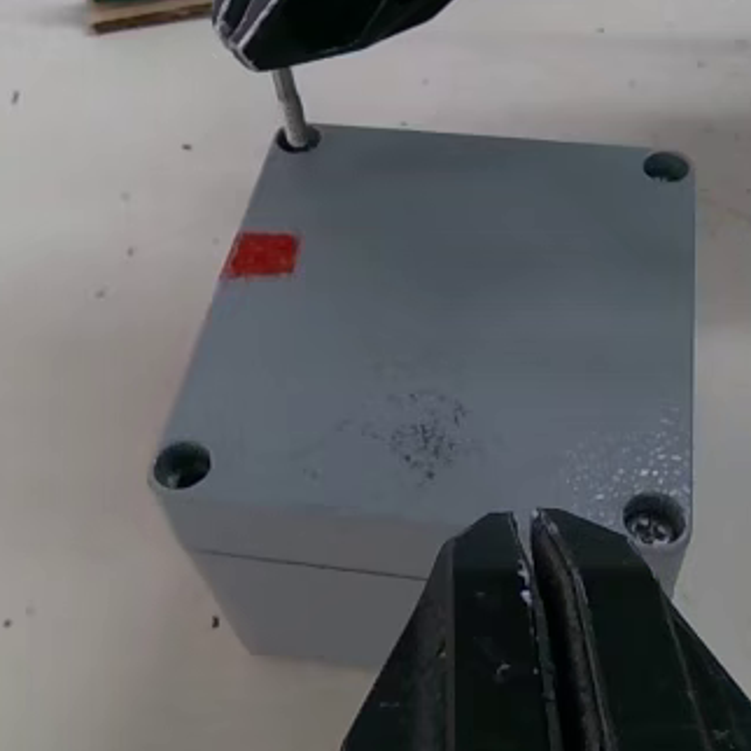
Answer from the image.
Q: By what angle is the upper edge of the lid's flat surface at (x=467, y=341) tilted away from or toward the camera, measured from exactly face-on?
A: 41° away from the camera
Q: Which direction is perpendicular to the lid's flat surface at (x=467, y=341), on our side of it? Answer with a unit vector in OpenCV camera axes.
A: x=-0.08, y=-0.62, z=-0.78
